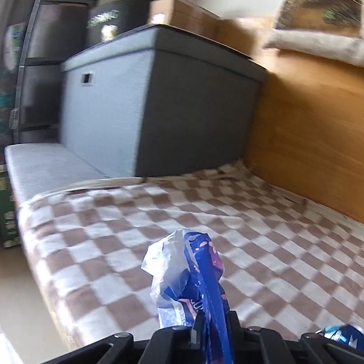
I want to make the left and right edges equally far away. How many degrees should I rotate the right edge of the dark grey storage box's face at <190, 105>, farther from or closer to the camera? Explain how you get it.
Normal (right, down, forward): [0.61, 0.33, -0.72]
Result: turn it closer to the camera by 39°
